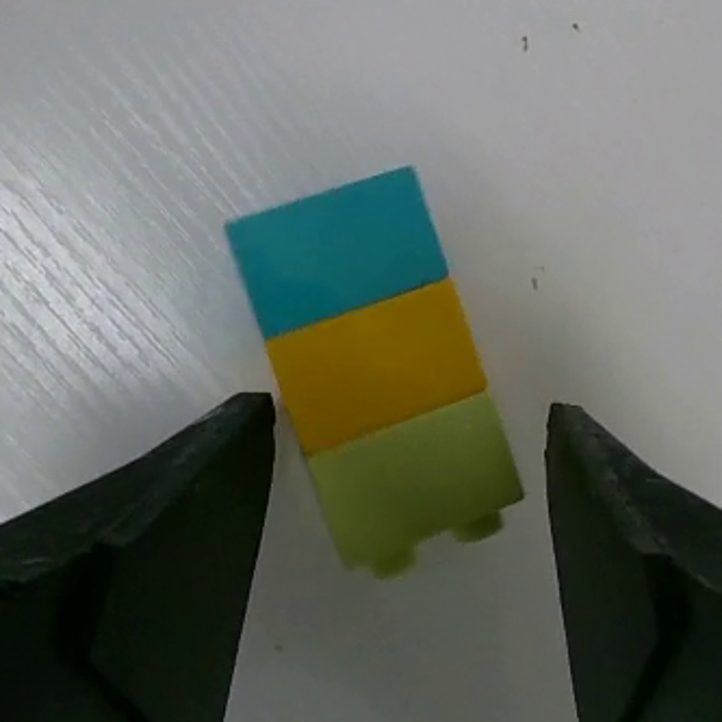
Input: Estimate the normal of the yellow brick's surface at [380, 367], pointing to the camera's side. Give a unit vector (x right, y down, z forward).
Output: x=0.09, y=-0.02, z=-1.00
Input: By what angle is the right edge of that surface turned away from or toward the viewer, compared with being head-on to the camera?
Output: Away from the viewer by 7 degrees
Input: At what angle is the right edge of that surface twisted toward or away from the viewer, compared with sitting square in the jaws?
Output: Away from the viewer by 11 degrees
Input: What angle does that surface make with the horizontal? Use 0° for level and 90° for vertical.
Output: 2 degrees
